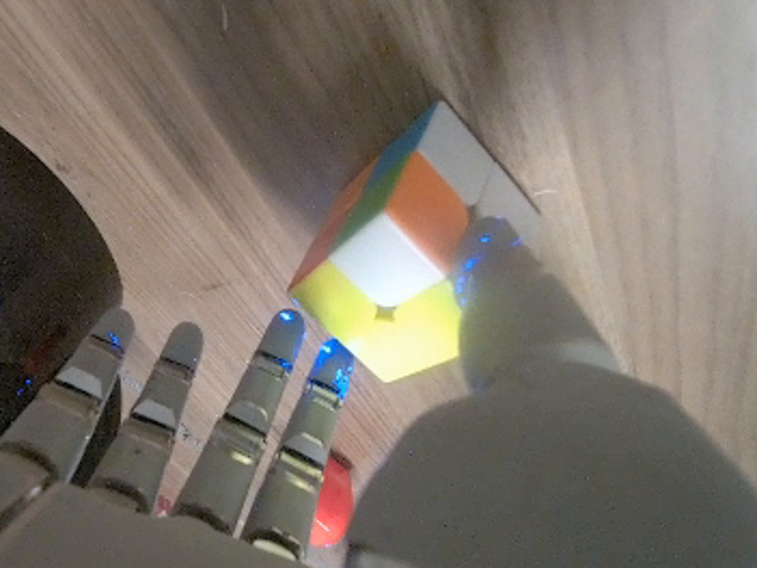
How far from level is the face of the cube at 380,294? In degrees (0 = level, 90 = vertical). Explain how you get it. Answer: Normal (right, down, forward): (-0.28, 0.63, -0.72)
Up: (-0.31, 0.66, -0.68)
Result: 3 deg
